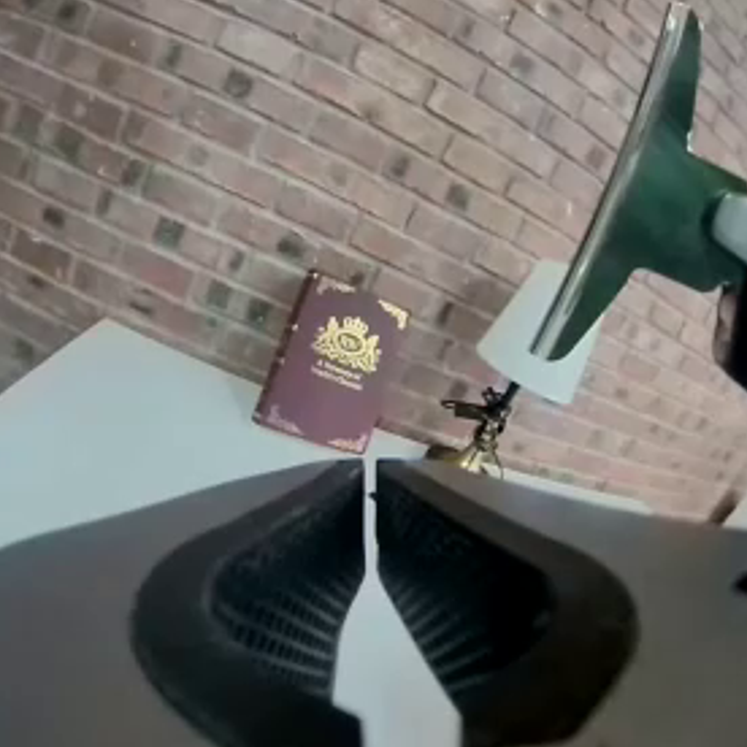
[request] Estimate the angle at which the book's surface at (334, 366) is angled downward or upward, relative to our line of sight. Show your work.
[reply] Normal (right, down, forward): (0.37, 0.08, -0.92)
Result: Down by 4°
